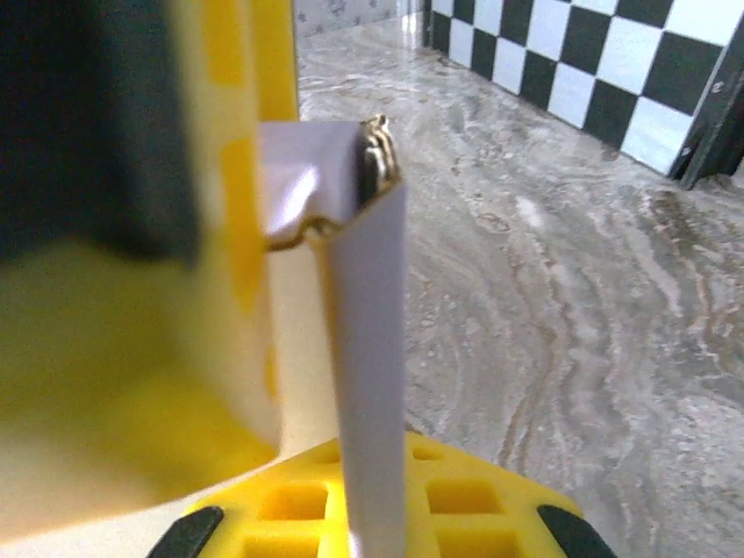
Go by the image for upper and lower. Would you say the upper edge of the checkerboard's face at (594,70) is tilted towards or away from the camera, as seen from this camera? Towards
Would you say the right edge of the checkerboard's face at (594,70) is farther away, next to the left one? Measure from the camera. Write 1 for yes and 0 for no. 0
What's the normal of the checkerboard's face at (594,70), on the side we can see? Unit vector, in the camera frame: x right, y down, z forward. x=-0.91, y=0.31, z=-0.27
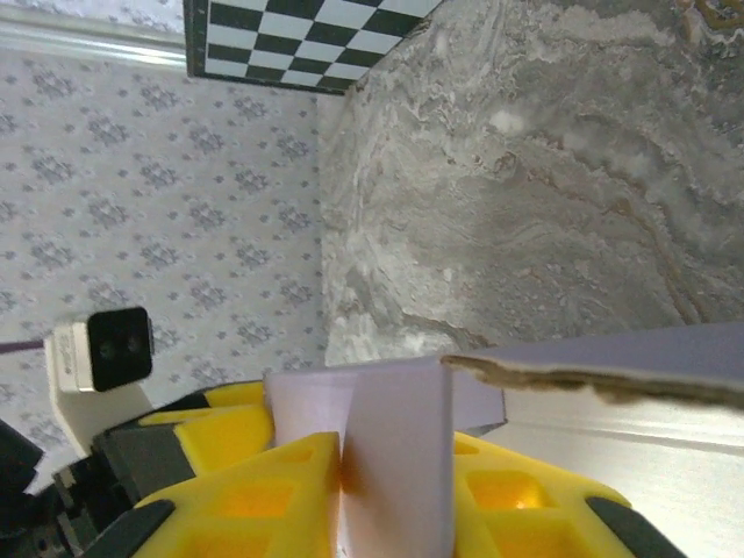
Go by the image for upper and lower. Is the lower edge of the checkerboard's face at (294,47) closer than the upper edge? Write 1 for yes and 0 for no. 0
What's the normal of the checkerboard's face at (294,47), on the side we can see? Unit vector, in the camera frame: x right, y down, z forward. x=0.00, y=1.00, z=0.10
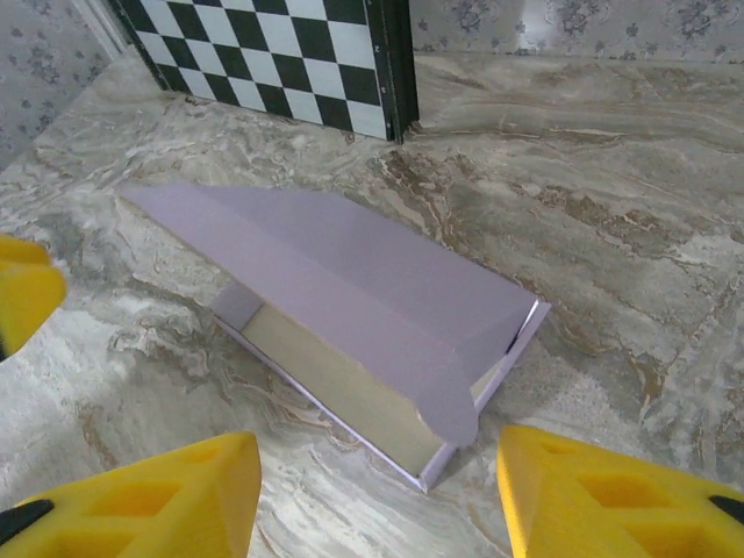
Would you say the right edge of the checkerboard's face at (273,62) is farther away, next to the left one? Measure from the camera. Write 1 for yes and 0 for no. 0
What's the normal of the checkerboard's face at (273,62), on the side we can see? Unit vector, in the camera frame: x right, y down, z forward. x=-0.46, y=0.79, z=-0.41
